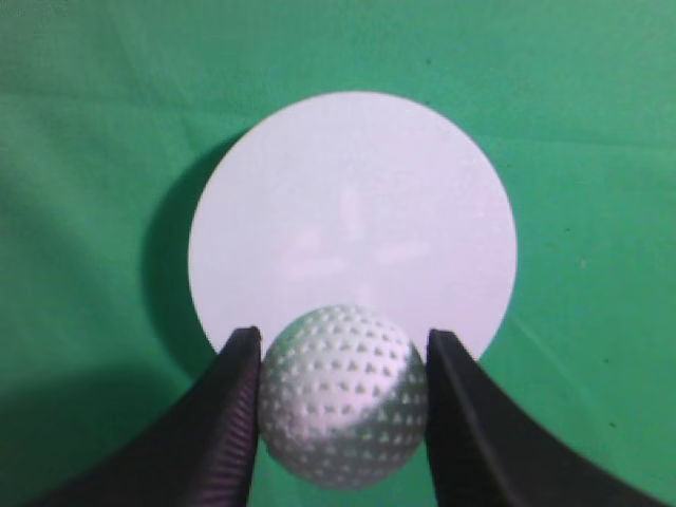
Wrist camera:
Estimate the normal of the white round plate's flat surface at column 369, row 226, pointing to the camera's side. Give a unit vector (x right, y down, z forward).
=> x=0.09, y=0.10, z=-0.99
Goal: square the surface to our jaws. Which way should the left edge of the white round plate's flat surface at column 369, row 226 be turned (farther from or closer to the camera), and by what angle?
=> Turn it farther from the camera by 6 degrees.
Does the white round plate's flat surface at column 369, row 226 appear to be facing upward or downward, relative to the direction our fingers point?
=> Up.
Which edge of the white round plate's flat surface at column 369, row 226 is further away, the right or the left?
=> Right.
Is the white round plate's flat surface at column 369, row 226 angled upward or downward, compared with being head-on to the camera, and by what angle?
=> Down by 3 degrees.
